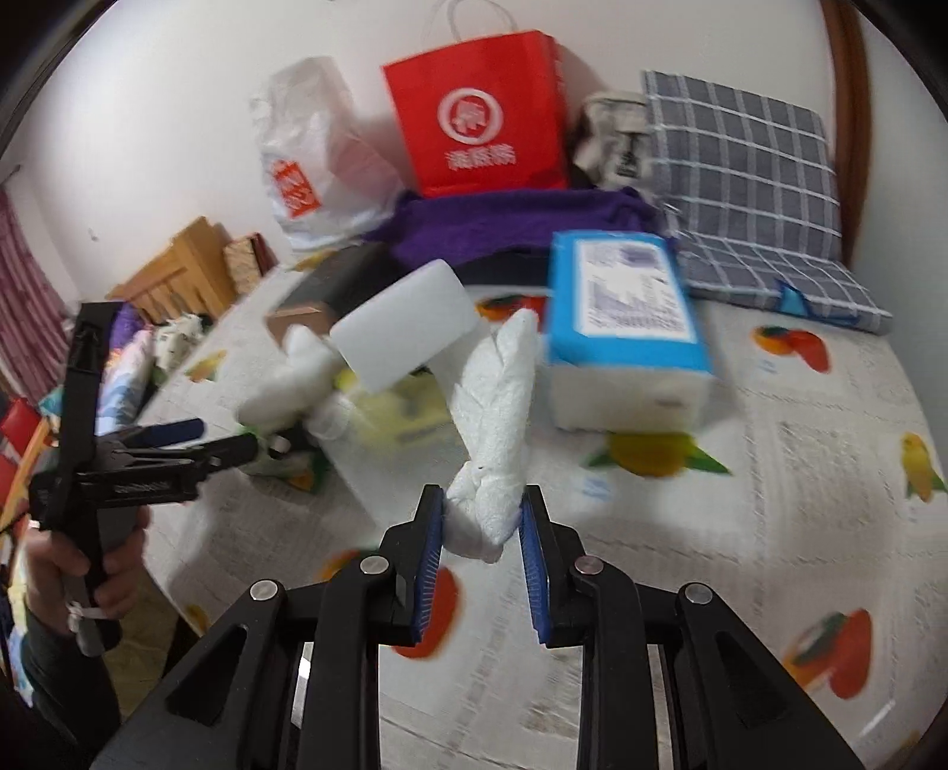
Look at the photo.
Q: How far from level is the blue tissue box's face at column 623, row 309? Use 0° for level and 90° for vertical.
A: 1 deg.
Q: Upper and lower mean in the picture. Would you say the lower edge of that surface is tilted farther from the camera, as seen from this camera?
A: No.
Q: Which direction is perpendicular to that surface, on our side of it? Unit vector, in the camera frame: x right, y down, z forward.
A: x=-0.21, y=-0.67, z=-0.72
